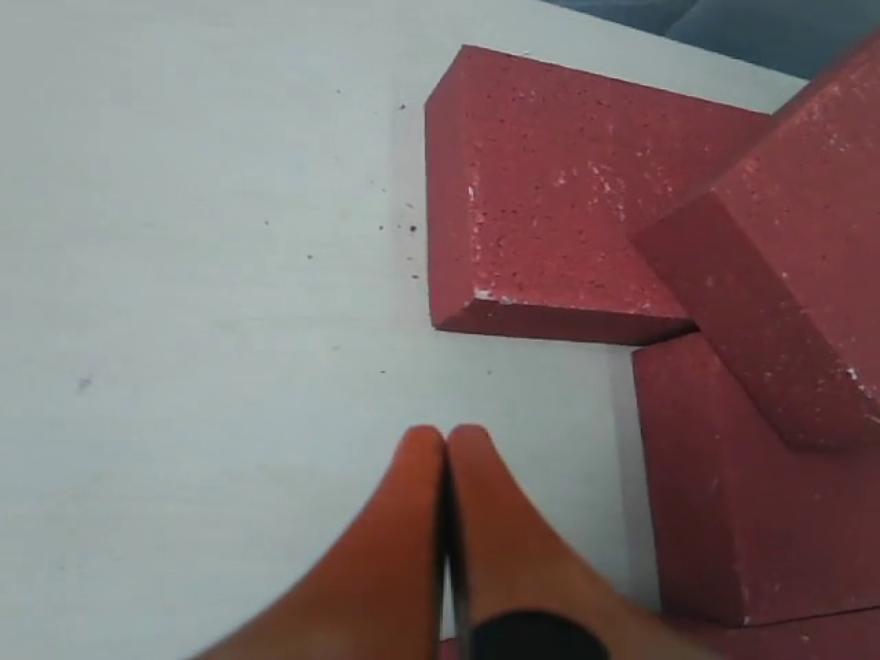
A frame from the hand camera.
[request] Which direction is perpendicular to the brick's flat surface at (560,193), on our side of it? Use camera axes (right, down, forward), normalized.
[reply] [0.37, -0.25, -0.89]
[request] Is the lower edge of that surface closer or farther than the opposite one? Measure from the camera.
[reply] closer
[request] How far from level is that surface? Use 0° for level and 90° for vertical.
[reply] 1 deg
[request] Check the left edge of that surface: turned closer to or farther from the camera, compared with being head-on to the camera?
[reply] closer
